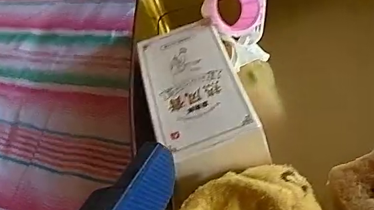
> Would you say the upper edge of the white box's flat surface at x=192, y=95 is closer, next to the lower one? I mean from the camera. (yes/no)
No.
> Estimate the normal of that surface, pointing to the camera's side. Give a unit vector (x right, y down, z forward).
(-0.30, -0.61, -0.73)
